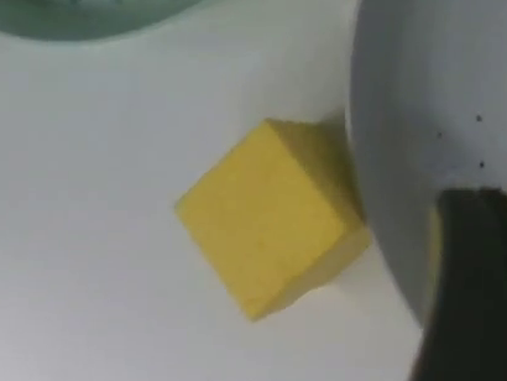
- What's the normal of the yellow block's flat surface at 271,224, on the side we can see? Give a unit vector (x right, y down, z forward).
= (-0.40, 0.01, -0.92)
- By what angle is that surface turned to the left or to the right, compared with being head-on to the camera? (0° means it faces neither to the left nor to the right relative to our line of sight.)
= 23 degrees left
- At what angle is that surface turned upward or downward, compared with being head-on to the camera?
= 2 degrees down
